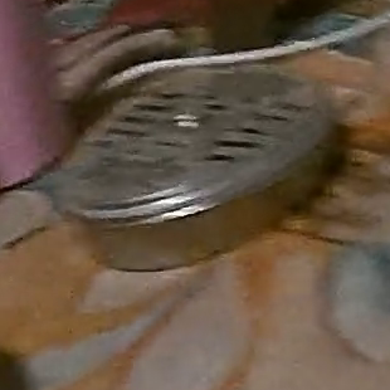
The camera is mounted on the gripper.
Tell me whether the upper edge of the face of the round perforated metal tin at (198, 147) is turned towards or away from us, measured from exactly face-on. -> away from us
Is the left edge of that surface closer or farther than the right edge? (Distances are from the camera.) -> farther
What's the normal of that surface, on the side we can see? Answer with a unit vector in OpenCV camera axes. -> x=-0.24, y=-0.83, z=-0.51
